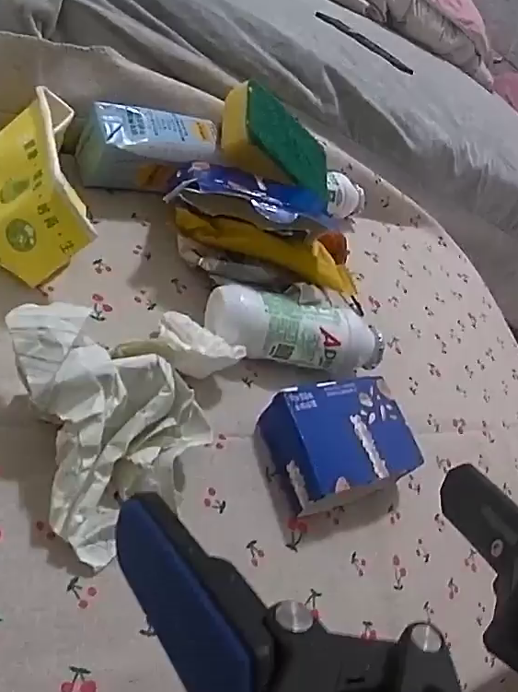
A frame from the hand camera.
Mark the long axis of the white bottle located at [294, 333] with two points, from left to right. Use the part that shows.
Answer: [206, 309] and [381, 358]
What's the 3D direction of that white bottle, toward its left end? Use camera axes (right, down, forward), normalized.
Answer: [-0.88, -0.21, -0.43]
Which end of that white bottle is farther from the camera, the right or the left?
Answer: right
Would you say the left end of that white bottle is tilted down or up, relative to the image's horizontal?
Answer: up
